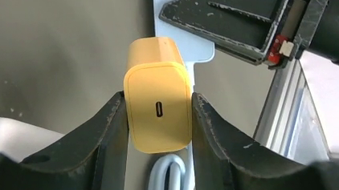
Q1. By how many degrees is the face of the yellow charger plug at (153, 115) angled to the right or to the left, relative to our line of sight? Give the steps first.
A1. Normal (right, down, forward): x=0.07, y=0.42, z=-0.91
Result: 2° right.

